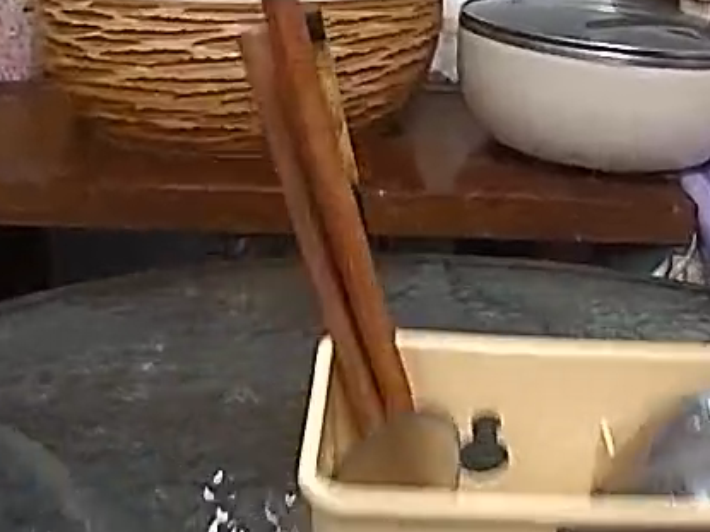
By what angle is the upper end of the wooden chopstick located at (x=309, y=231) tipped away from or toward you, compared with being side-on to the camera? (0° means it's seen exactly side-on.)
8° toward

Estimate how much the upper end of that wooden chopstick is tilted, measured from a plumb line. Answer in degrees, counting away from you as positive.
13

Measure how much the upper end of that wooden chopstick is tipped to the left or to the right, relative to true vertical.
20° left

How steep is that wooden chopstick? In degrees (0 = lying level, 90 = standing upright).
67°

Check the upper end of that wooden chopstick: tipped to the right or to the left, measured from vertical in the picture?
left

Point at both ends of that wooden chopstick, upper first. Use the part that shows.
(x=247, y=28) and (x=372, y=434)

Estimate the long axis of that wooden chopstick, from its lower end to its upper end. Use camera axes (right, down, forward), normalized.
(-0.29, -0.94, -0.18)

